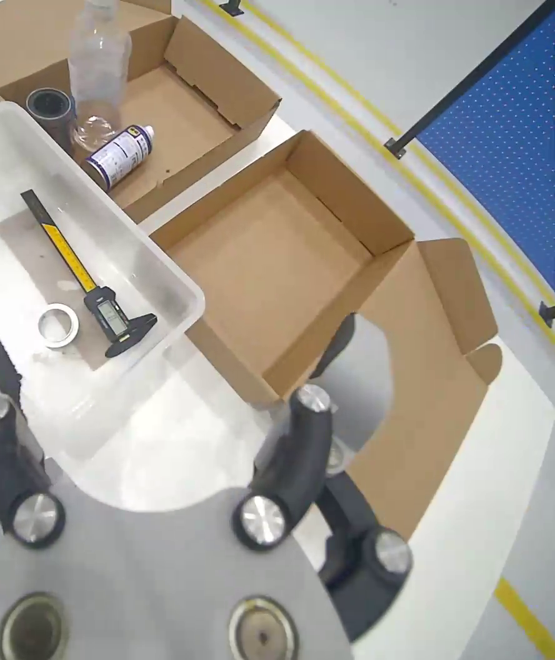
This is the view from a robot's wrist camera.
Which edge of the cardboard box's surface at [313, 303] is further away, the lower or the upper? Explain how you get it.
Normal (right, down, forward): x=0.51, y=-0.24, z=-0.83
Result: the upper edge
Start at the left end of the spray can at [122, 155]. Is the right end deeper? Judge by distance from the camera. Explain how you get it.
Ends: right [153, 128]; left [93, 181]
Axis, left to right (right, down, forward): x=0.48, y=-0.75, z=0.46
Result: yes
